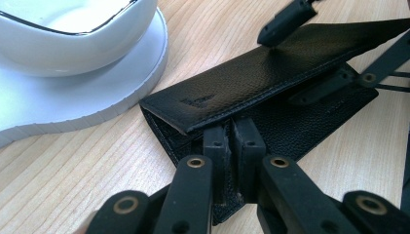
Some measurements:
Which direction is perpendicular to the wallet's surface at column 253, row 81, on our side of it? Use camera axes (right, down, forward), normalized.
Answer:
x=-0.24, y=-0.81, z=-0.53
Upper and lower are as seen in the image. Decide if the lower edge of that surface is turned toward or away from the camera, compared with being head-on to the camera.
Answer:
toward
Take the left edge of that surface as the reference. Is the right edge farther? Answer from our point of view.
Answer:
no
